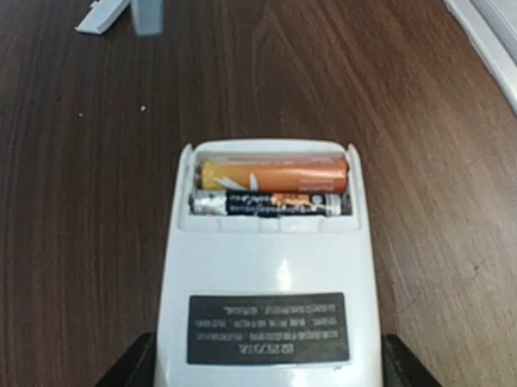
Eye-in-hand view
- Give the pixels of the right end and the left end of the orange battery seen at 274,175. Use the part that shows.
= 347,177 and 201,172
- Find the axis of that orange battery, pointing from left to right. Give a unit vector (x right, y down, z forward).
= [0.99, 0.04, -0.10]
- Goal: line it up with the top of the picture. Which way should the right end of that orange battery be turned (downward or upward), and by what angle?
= turn it upward by 2°
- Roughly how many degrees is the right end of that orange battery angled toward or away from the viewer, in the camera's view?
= toward the viewer by 4°
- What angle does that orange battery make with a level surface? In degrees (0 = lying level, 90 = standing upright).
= 12°
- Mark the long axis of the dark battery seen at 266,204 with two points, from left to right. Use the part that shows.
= 191,203 and 341,204
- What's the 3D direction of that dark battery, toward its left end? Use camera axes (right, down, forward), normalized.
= [-1.00, -0.01, 0.05]
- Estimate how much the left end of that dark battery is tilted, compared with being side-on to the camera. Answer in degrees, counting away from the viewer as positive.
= 2
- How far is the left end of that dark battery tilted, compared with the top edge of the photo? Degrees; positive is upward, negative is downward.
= 1
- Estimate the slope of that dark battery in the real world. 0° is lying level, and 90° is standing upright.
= 14°
